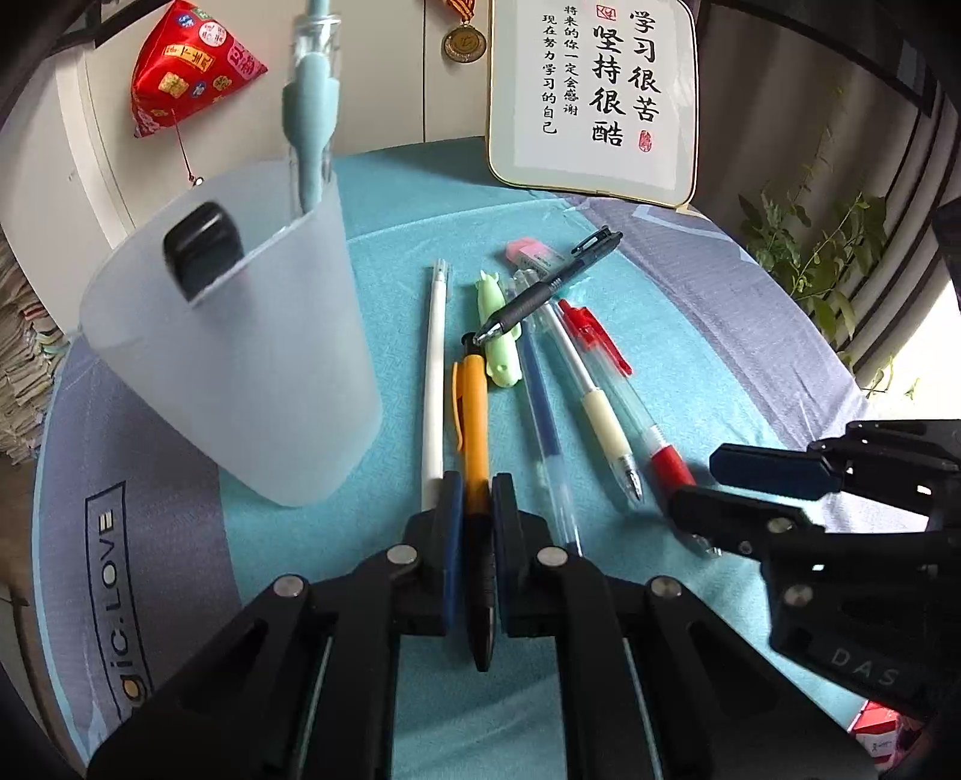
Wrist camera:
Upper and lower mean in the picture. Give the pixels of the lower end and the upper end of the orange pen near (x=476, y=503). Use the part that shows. (x=484, y=671) and (x=469, y=333)
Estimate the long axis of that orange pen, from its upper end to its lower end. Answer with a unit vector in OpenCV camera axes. x=0.04, y=0.79, z=-0.61
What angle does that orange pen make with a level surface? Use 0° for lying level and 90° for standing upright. 4 deg
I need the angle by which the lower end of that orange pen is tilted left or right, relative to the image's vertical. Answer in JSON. {"direction": "right", "degrees": 3}
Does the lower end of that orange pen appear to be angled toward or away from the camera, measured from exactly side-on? Toward
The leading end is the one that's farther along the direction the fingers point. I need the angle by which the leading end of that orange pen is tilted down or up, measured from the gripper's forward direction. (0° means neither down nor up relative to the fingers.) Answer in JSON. {"direction": "up", "degrees": 38}
